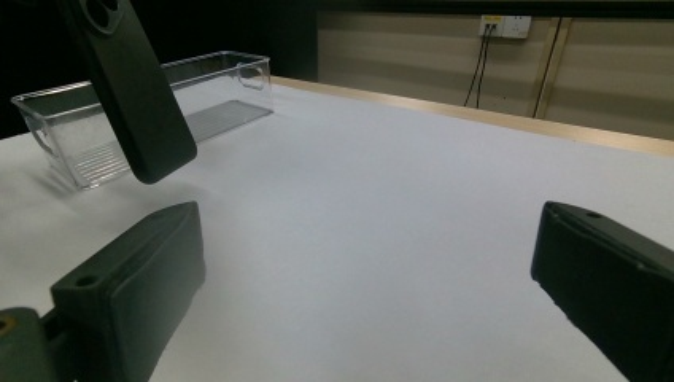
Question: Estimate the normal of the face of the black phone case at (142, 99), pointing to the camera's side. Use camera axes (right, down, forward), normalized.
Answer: [0.93, -0.18, -0.33]

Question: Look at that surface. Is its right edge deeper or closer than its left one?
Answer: Deeper.

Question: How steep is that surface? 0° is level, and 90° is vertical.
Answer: 73 degrees.

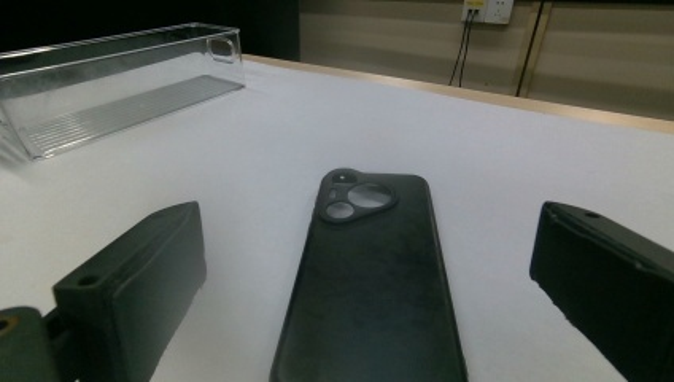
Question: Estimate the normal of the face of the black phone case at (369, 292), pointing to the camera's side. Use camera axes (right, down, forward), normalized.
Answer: [-0.02, -0.82, -0.57]

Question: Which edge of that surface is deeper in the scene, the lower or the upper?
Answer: The upper edge.

